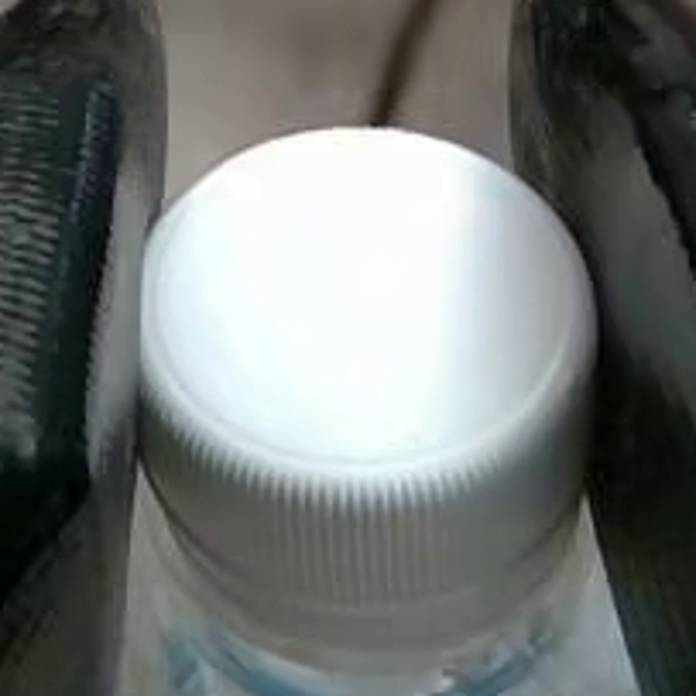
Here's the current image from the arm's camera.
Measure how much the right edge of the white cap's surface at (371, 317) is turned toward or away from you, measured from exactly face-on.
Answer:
0°.
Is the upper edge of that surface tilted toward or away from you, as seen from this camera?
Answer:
Away from me.
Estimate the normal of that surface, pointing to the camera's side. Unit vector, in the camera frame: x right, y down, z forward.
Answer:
[-0.01, -0.63, -0.78]
